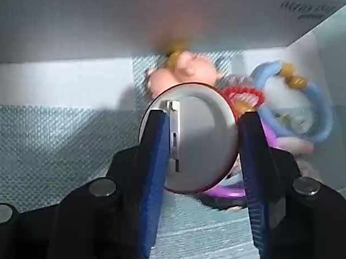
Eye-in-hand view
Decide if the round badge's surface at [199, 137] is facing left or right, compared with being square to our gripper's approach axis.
left
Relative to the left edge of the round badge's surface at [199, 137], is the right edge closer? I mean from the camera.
yes
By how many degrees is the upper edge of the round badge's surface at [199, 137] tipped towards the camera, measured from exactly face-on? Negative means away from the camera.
-12
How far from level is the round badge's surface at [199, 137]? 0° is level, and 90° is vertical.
43°
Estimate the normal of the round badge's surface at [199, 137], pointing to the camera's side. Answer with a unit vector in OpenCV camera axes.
x=-0.33, y=-0.22, z=-0.92
